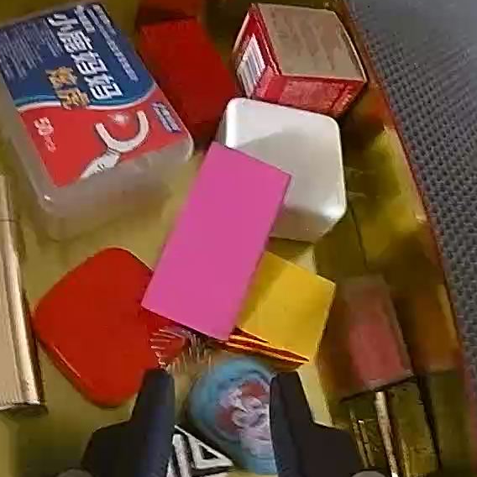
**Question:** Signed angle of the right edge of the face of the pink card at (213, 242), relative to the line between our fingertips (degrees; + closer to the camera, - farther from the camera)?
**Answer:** -5

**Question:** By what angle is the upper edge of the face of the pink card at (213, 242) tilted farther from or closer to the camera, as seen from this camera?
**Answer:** 11° farther

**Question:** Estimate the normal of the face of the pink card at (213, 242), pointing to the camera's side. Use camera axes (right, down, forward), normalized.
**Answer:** (0.14, -0.19, -0.97)

